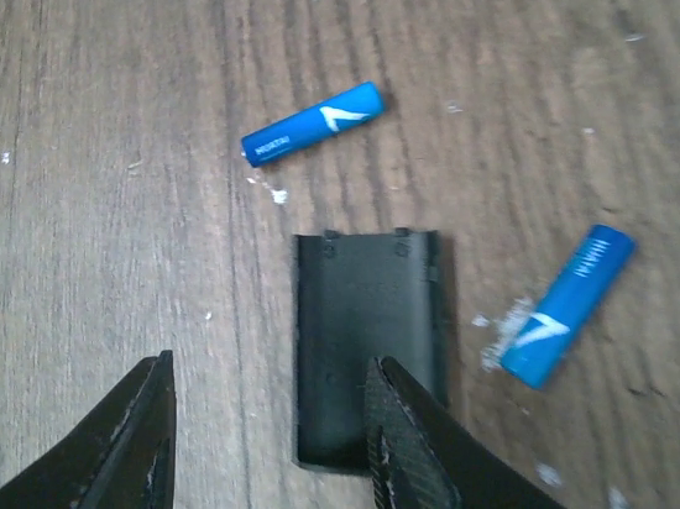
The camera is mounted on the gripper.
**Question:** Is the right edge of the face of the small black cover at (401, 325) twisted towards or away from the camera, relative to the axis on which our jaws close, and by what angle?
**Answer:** towards the camera by 11 deg

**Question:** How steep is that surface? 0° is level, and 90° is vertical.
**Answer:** 6 deg

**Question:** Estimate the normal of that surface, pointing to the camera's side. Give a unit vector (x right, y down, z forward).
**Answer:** x=-0.09, y=-0.02, z=-1.00

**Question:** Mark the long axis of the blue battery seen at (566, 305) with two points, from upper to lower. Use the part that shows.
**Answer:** (617, 230) and (517, 377)

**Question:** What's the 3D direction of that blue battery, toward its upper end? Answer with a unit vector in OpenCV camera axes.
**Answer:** x=0.56, y=-0.83, z=-0.01

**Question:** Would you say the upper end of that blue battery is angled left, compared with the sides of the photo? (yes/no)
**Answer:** no

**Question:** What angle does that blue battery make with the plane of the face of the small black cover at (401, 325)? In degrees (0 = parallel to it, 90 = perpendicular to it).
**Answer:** 2 deg

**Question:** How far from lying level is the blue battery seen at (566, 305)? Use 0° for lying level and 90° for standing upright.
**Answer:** 0 deg

